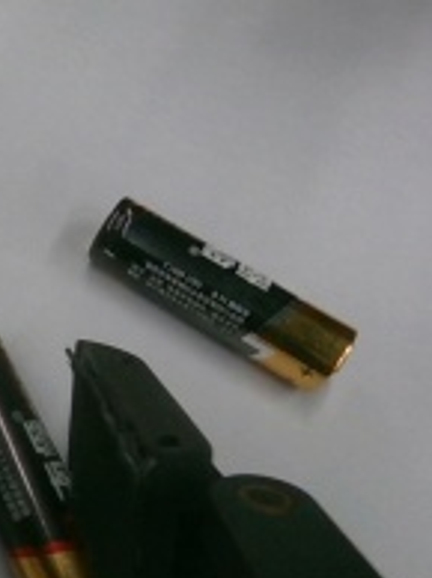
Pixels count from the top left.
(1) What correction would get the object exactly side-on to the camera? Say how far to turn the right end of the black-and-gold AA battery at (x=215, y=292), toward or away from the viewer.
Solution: Turn it 4° toward the viewer
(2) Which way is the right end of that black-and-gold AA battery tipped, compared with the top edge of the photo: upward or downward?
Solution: Down
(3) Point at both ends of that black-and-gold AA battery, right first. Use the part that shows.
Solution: (x=338, y=368) and (x=104, y=224)
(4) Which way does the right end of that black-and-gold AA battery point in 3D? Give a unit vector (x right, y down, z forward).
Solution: (0.83, 0.56, 0.07)
